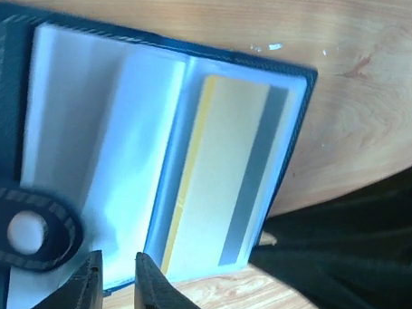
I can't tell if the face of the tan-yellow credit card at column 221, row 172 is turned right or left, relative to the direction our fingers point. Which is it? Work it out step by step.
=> Normal (right, down, forward): (0.62, 0.28, -0.73)
Fingers: (-0.14, -0.68, 0.72)
Result: Right.
